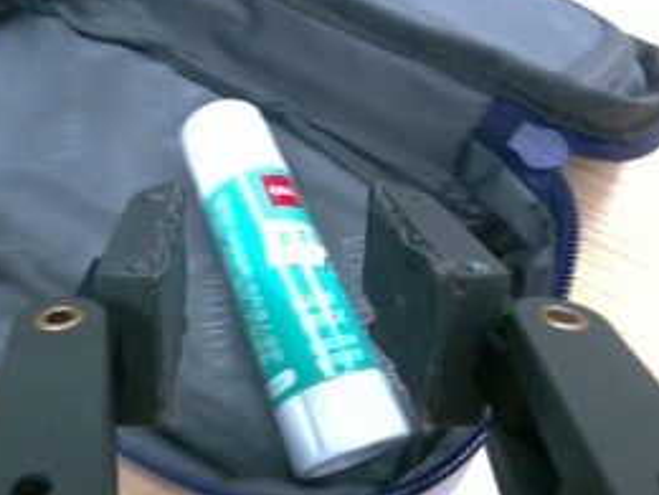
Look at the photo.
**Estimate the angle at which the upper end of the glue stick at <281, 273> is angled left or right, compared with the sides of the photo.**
22 deg left

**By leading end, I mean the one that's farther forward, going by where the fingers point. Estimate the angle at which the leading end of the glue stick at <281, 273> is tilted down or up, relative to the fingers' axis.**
41 deg up

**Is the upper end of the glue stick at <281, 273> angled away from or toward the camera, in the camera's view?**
Away

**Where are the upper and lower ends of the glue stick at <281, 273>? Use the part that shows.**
<213, 103> and <357, 462>

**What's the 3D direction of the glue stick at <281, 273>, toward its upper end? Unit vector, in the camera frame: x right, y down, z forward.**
x=-0.39, y=-0.86, z=0.34

